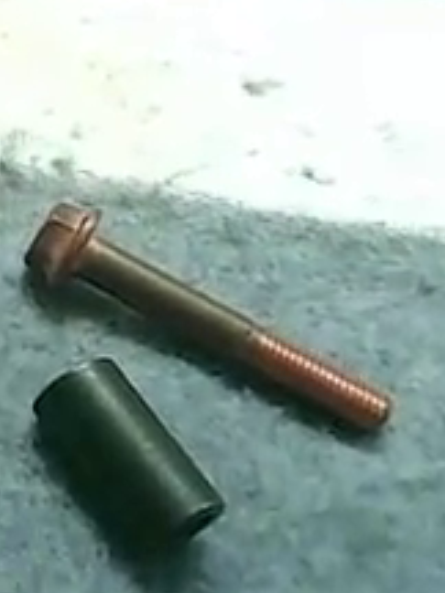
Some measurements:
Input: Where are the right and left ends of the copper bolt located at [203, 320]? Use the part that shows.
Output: [386, 420] and [38, 230]
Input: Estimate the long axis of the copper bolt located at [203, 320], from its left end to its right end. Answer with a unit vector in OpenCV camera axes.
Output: x=0.85, y=0.51, z=0.15
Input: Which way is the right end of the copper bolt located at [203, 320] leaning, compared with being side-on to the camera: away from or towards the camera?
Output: away from the camera
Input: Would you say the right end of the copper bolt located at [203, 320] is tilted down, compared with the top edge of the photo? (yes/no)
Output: yes
